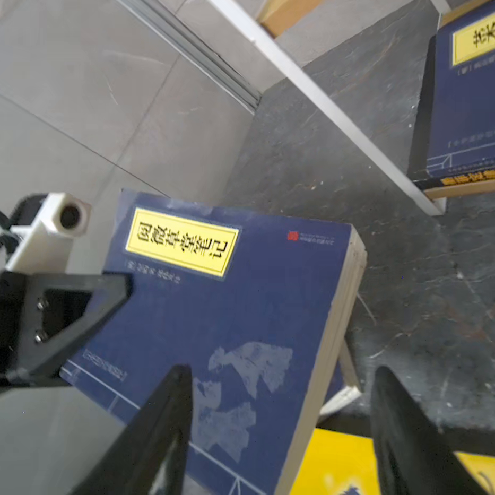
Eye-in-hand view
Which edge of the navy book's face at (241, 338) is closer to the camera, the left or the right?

the right edge

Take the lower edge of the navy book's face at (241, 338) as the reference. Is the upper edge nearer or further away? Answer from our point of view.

further away

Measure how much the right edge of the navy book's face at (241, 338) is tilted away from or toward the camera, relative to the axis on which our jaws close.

toward the camera by 27°

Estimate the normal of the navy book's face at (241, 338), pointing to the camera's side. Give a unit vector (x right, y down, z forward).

(-0.52, -0.33, -0.79)

